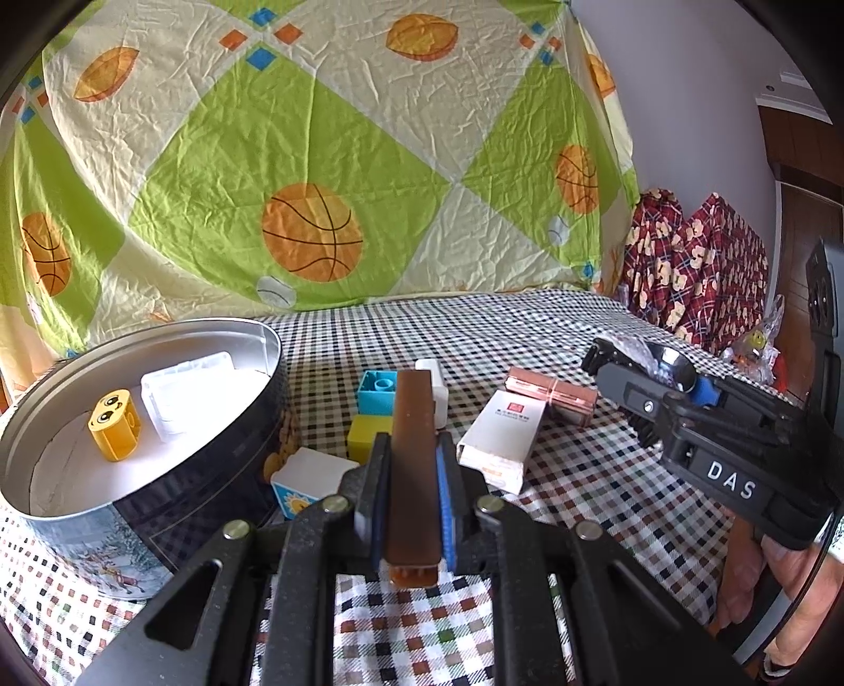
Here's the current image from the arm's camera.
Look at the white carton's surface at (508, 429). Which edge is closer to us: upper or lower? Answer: The lower edge.
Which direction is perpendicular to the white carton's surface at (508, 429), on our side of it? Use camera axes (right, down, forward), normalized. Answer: x=0.04, y=-0.92, z=-0.38
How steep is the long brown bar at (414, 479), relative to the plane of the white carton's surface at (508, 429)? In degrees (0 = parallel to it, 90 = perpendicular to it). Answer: 11 degrees.
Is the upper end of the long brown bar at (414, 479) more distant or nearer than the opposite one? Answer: More distant.
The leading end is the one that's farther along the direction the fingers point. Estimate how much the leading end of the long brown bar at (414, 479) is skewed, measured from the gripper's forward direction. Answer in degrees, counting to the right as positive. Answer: 1
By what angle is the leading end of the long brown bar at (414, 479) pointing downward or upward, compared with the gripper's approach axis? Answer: Upward by 21 degrees.
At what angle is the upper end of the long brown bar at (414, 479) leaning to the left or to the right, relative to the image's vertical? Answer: 0 degrees.
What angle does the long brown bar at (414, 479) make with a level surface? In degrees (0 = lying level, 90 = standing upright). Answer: 11 degrees.
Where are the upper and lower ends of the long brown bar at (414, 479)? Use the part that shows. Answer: (414, 370) and (414, 587)
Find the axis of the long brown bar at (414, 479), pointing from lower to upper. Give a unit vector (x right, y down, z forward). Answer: x=-0.02, y=-0.55, z=0.83
